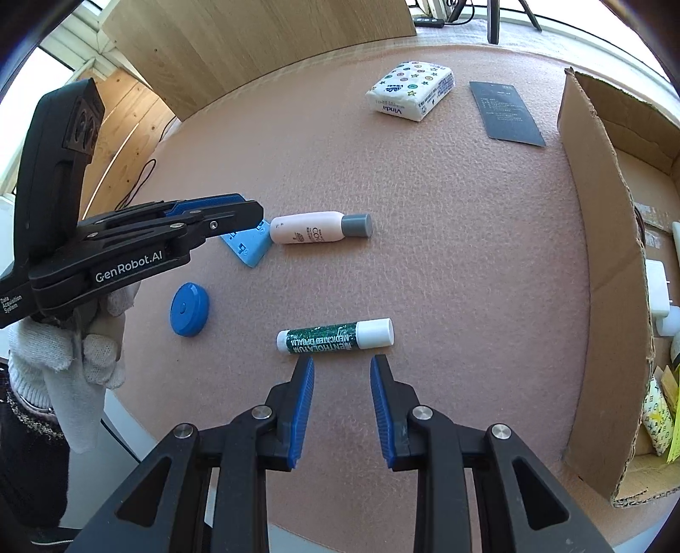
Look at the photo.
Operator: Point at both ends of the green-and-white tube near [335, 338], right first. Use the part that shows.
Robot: [393, 332] and [276, 343]
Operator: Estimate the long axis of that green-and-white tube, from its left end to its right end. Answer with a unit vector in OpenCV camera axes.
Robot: (0.92, -0.18, -0.34)
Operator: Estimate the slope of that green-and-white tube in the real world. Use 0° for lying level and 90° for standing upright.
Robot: 1°
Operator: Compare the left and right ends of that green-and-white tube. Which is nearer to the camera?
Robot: Right
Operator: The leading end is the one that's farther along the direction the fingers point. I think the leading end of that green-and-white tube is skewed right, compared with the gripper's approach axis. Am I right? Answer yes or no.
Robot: No
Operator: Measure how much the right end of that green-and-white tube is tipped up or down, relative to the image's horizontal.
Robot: 6° up
